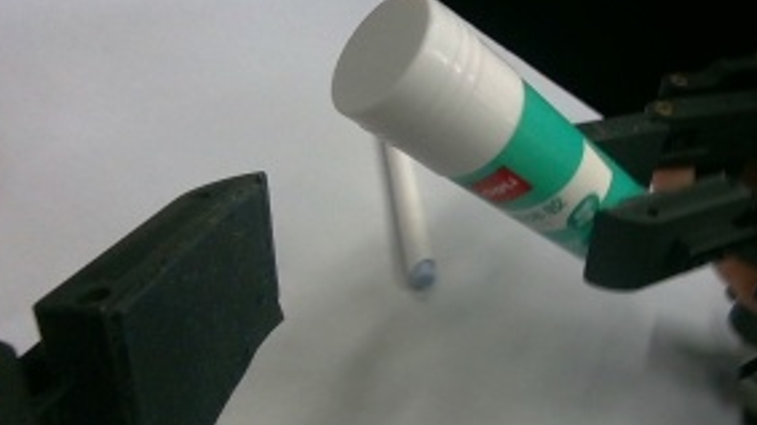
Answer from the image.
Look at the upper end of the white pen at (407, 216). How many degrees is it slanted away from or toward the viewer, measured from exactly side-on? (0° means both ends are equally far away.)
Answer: Away by 43°
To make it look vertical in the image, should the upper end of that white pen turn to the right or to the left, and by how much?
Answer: Turn it right by 11°
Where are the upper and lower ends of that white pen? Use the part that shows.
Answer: (393, 141) and (421, 291)
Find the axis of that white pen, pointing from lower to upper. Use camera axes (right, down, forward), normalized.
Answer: [-0.10, -0.73, 0.68]
